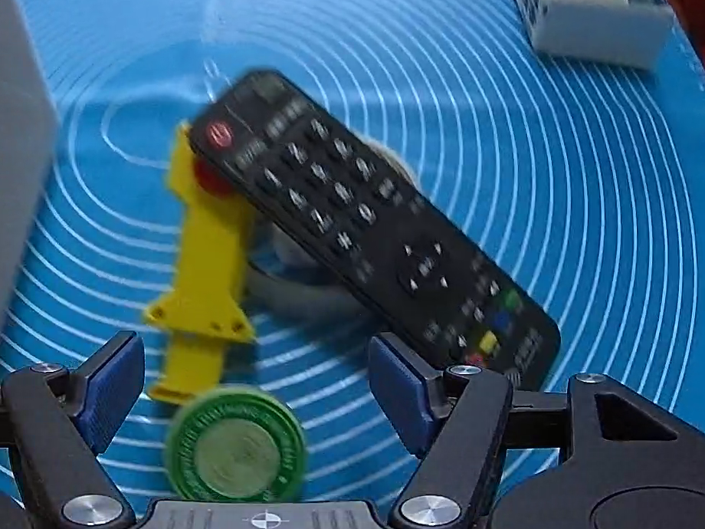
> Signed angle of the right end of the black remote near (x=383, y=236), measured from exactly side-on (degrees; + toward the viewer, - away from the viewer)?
-12
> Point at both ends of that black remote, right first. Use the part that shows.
(x=544, y=380) and (x=215, y=95)
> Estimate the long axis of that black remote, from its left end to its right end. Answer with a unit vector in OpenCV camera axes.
x=0.75, y=0.64, z=0.17
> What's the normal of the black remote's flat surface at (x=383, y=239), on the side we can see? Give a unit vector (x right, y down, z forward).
x=0.36, y=-0.19, z=-0.91
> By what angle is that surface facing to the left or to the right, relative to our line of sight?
25 deg right
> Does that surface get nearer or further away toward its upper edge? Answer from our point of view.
further away
